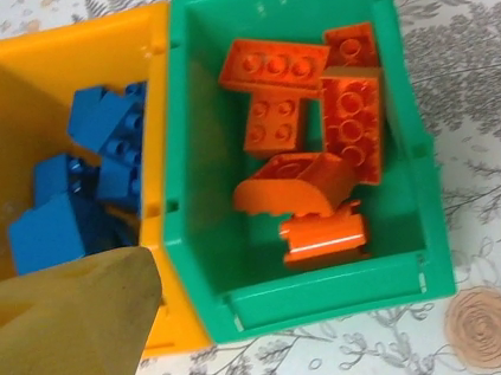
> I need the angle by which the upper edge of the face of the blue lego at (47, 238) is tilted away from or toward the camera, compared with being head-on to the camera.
away by 18 deg
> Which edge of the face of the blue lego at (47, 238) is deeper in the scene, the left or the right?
left
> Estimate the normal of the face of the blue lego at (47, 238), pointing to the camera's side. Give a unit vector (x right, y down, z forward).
[-0.35, -0.29, -0.89]
